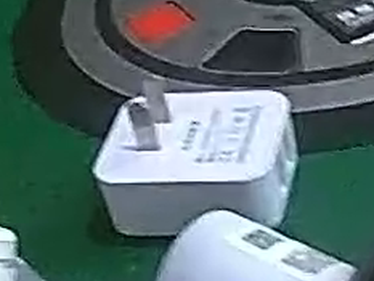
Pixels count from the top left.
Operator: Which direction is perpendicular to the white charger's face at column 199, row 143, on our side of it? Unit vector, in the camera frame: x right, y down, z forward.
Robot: x=-0.21, y=-0.74, z=-0.64
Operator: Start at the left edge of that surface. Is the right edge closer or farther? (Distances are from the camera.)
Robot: Closer
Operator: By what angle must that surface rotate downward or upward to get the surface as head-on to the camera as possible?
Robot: Turn it down by 49°
